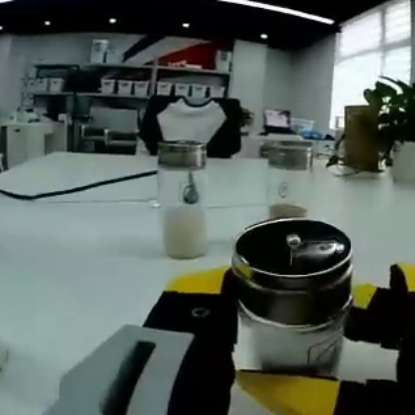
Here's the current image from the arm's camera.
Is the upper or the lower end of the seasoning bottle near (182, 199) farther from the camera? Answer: Lower
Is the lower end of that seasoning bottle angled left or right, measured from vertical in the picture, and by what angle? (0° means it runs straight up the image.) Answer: 4° right
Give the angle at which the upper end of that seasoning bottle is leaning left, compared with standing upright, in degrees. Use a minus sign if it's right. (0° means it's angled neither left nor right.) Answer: 3
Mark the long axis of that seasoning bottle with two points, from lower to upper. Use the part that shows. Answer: (188, 257) and (180, 140)
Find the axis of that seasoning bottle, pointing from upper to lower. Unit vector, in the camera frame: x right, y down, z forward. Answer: [0.04, 0.95, 0.30]
